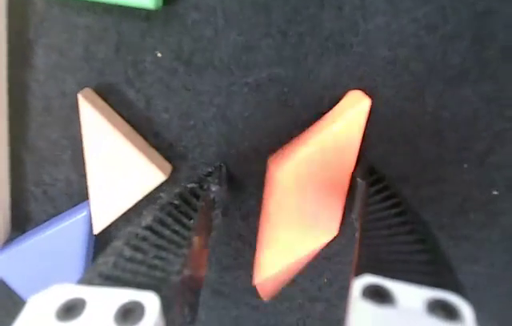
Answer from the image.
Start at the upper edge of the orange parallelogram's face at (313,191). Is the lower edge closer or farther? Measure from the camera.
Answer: Farther
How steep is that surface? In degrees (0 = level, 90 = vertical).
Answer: 8 deg
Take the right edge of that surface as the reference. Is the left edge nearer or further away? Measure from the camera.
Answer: Nearer
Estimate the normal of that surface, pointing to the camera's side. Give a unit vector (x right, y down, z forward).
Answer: (0.13, 0.43, -0.89)
